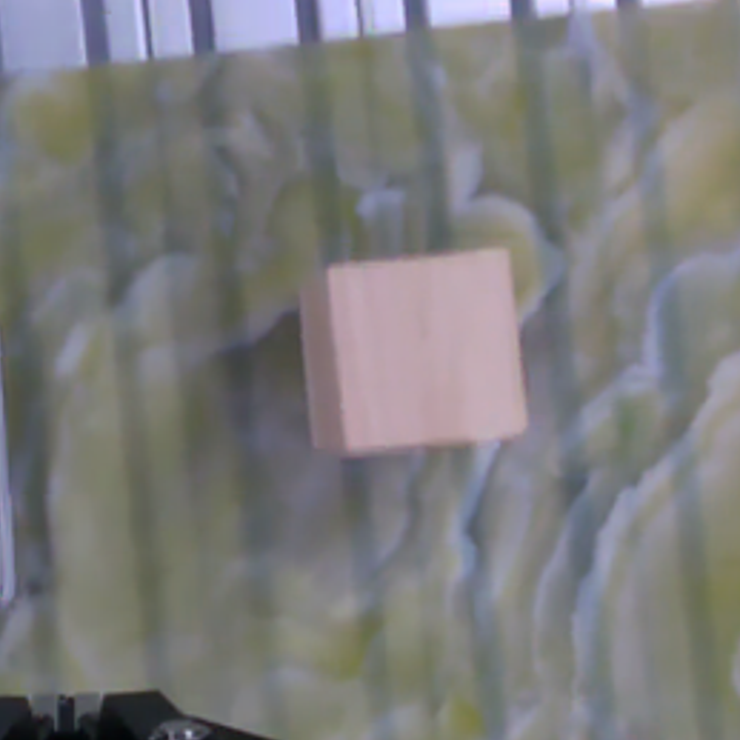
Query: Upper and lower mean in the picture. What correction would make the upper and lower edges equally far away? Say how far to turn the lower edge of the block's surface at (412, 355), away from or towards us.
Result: Turn it away from us by 3°.
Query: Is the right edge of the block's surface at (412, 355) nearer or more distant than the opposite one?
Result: More distant.
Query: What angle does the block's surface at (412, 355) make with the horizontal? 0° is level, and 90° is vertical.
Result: 3°.
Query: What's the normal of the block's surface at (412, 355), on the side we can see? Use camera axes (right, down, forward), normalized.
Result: (0.28, -0.03, -0.96)
